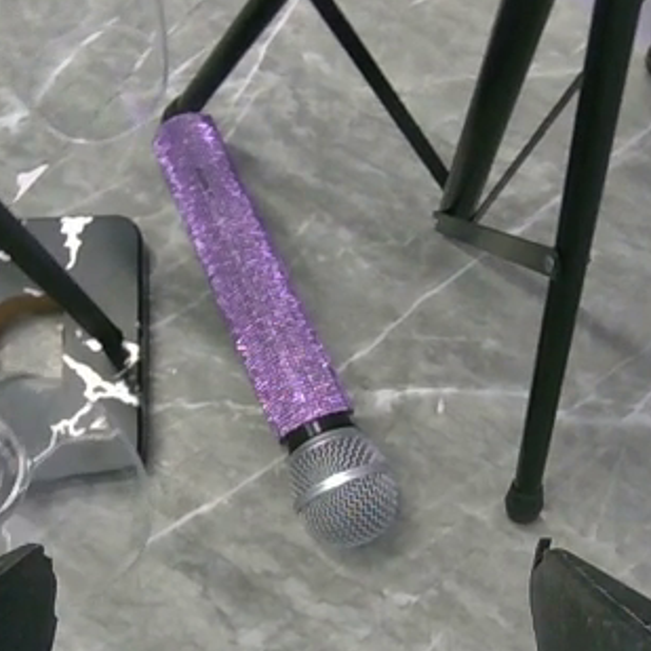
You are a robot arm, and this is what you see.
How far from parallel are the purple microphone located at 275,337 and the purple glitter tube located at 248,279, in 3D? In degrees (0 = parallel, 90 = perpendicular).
3°.
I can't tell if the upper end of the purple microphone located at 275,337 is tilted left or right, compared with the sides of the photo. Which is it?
Left.
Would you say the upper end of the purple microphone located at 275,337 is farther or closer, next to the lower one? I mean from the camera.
Farther.
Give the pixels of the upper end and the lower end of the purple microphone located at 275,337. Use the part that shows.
178,114 and 364,543
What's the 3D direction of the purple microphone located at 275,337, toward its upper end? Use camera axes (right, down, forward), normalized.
x=-0.38, y=-0.83, z=0.40
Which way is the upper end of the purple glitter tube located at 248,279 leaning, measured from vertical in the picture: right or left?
Left.
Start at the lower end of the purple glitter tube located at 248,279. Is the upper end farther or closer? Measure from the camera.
Farther.
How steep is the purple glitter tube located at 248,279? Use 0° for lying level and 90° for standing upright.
2°.
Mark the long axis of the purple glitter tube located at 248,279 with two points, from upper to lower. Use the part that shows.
174,116 and 316,428
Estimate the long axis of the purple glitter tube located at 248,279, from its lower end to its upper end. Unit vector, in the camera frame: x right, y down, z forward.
x=-0.41, y=-0.84, z=0.35
